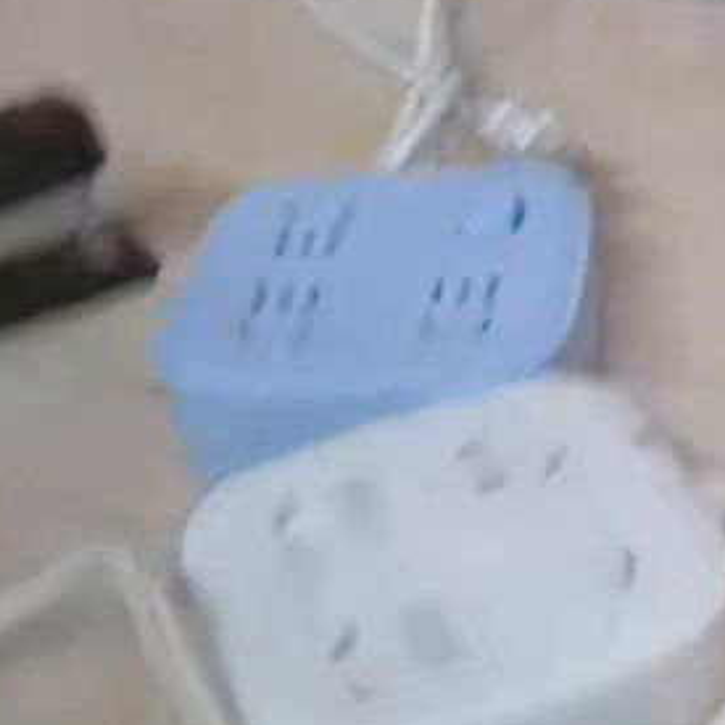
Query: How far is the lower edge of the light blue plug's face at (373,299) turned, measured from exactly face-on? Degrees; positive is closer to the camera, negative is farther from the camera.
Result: 57
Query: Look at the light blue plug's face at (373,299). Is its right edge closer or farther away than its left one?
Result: Closer
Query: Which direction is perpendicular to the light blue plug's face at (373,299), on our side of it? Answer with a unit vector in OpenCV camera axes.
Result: x=-0.17, y=-0.81, z=-0.56
